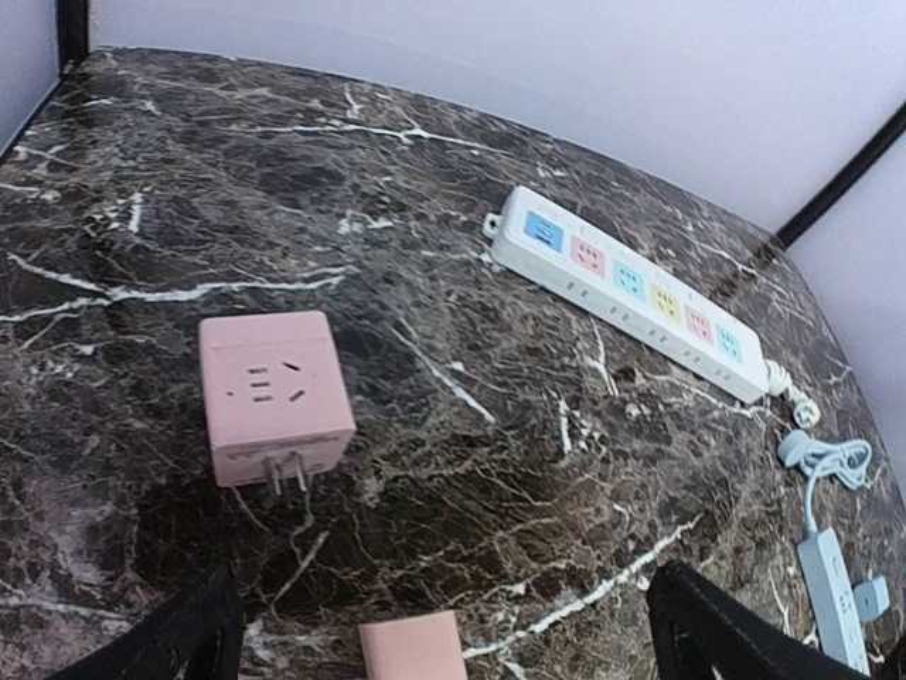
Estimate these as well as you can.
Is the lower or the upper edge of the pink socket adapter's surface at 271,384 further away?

The upper edge

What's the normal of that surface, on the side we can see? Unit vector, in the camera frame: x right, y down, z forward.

(0.40, -0.52, -0.76)

